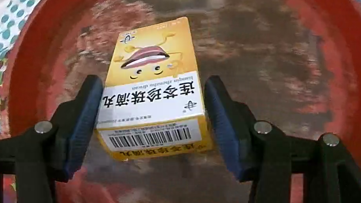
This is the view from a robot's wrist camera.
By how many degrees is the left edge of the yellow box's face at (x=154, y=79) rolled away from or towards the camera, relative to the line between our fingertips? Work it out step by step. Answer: Normal (right, down, forward): [-0.21, -0.58, -0.79]
Line between the fingertips: [0.99, -0.02, 0.13]
Result: Away by 17 degrees.
